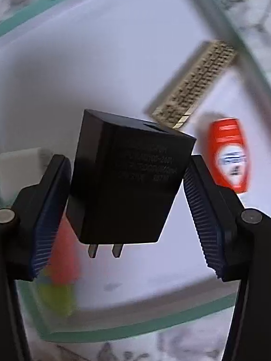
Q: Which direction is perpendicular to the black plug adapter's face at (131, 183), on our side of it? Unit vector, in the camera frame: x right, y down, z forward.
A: x=0.35, y=0.39, z=-0.85
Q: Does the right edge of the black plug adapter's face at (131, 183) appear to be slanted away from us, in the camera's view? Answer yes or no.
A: yes
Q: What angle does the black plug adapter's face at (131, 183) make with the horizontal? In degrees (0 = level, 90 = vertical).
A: 43 deg
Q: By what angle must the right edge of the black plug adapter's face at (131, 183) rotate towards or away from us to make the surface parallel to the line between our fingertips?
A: turn it 18 deg towards us
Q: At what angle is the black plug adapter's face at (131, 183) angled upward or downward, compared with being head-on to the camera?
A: 25 deg down
